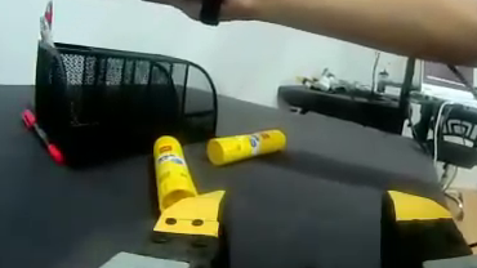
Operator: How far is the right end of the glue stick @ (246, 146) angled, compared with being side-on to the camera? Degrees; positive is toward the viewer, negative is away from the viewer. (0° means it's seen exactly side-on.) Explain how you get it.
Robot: Ends: right (285, 138); left (207, 154)
Axis, left to right (right, down, forward): (0.73, -0.12, 0.67)
Result: -44
